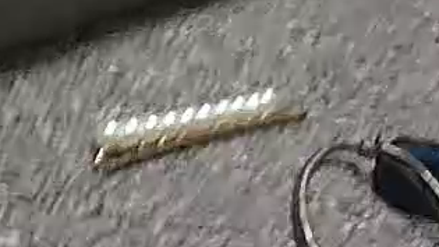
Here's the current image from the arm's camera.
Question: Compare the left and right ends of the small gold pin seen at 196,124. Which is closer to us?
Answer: Left.

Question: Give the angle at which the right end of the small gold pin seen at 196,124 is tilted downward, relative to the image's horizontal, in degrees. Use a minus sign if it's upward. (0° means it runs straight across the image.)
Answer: -14

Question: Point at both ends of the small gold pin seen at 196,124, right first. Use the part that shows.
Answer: 302,98 and 89,150

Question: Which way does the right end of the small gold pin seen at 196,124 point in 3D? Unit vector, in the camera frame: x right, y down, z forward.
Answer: (0.71, -0.17, 0.69)

